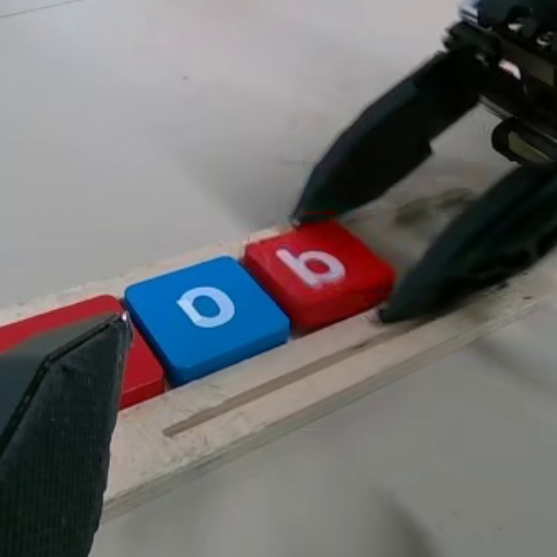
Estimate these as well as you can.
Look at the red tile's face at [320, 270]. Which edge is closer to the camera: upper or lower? Lower
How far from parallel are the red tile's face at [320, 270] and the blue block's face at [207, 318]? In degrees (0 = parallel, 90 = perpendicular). 2°
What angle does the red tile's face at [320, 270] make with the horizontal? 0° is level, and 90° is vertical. 2°
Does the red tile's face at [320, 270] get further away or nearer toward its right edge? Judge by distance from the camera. Further away
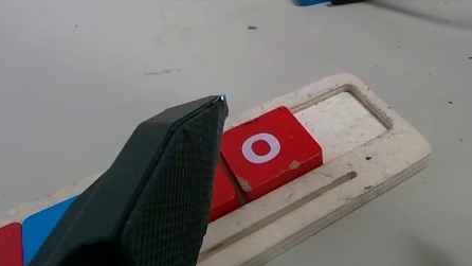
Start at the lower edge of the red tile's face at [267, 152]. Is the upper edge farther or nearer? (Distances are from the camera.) Farther
